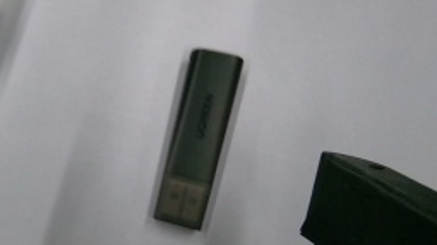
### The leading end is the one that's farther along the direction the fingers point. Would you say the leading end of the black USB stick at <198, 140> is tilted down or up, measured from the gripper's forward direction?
up

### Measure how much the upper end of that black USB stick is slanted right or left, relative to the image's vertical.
right by 13 degrees

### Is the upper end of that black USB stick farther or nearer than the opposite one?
farther

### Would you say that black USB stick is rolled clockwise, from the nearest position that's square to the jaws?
yes

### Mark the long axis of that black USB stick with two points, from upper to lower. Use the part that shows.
<219, 51> and <178, 225>

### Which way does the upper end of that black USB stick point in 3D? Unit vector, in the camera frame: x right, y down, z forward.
x=0.20, y=-0.95, z=0.25

